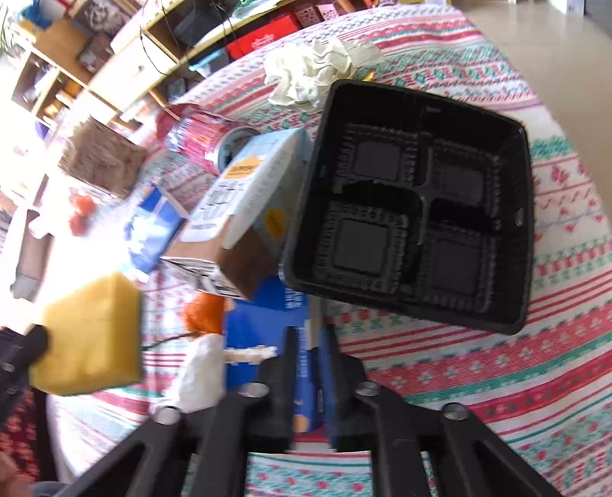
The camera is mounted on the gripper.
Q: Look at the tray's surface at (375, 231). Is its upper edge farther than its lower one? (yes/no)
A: Yes
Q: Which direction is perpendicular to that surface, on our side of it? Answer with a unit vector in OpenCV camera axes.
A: [-0.12, -0.20, -0.97]
